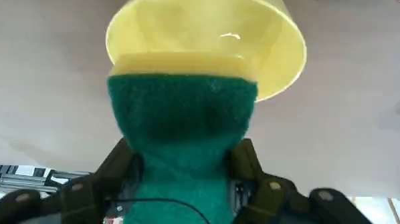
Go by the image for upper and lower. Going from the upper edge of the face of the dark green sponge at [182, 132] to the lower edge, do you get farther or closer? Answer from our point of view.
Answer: farther
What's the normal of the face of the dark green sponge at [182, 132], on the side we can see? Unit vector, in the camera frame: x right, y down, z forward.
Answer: (0.03, 0.51, -0.86)
